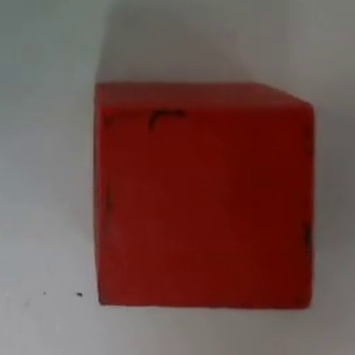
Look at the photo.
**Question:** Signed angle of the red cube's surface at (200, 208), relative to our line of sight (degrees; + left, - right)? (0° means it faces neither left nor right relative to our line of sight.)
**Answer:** -9

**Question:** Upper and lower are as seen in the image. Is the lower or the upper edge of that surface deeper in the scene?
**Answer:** Lower

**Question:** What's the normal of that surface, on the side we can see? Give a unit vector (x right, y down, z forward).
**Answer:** [0.13, 0.19, -0.97]

